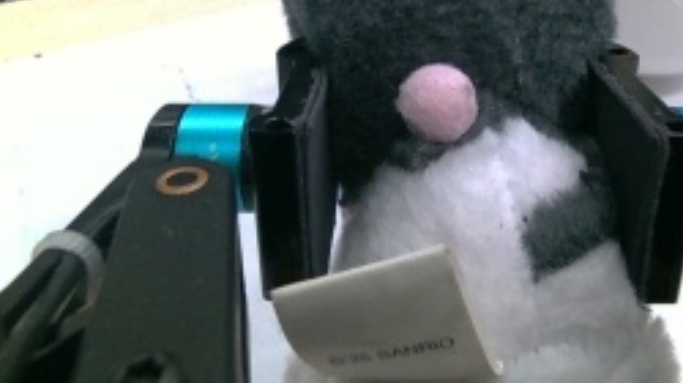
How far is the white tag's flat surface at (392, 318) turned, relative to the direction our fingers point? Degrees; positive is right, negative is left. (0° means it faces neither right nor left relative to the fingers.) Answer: -2
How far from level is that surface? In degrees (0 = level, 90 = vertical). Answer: 62 degrees
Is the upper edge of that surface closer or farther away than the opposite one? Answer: closer
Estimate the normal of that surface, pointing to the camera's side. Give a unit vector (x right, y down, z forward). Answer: x=-0.12, y=0.43, z=-0.89
